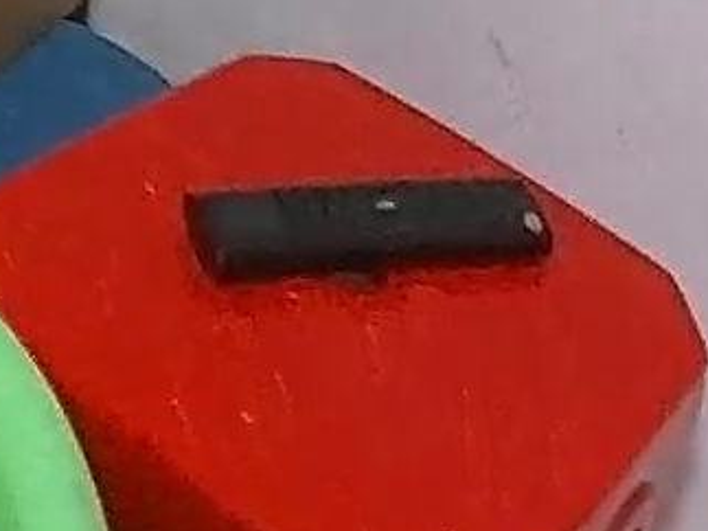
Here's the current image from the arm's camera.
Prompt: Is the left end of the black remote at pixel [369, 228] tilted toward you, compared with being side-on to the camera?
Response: yes

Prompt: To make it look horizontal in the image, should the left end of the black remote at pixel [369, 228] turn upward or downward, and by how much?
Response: turn it 3° up

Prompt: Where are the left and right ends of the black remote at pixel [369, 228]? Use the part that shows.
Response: [187, 240] and [550, 219]

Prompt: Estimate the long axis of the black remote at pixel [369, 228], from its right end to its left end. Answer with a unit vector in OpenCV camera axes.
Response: [-0.90, 0.07, -0.44]

